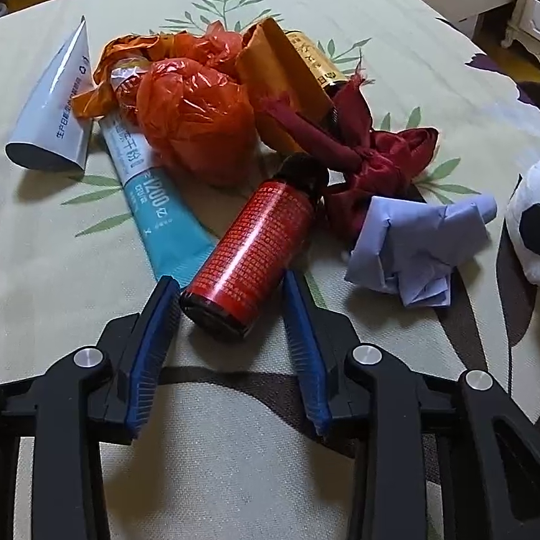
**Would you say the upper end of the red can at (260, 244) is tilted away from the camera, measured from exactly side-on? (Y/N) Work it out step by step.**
Ends: upper (313, 157); lower (205, 331)
Axis, lower to upper (right, down, forward): [0.46, -0.79, 0.42]
Result: Y

